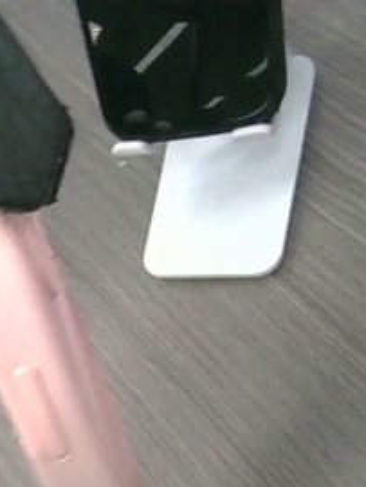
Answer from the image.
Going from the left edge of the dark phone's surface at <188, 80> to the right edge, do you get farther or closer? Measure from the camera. closer
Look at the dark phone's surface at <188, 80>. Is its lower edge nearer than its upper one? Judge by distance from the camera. no
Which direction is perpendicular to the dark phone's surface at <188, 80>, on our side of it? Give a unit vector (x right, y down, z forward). (-0.30, 0.48, -0.82)
